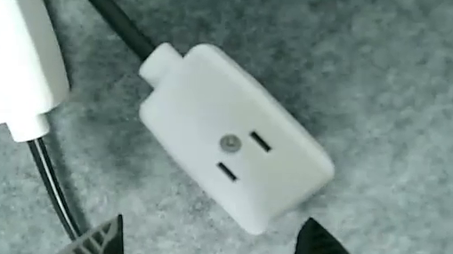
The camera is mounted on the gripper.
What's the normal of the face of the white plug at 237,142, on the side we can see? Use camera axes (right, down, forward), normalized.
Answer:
[-0.05, 0.20, -0.98]
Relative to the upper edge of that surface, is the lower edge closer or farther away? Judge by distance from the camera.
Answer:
Farther away
